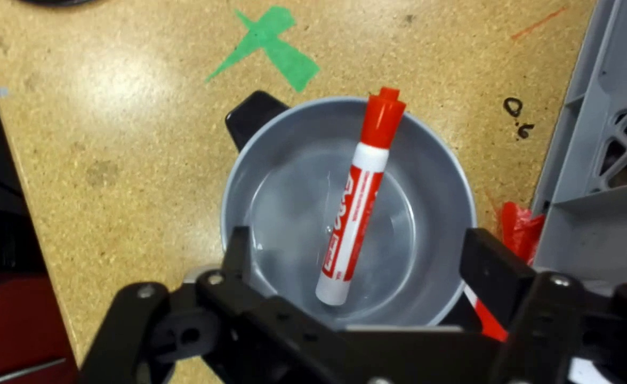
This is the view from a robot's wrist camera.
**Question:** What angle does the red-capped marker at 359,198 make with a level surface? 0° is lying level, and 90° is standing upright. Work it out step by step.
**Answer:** Ends: upper 392,88; lower 327,304
Axis, lower to upper (right, down, forward): x=0.23, y=-0.92, z=-0.31
Up: x=0.11, y=-0.19, z=-0.98
Result: 30 deg.

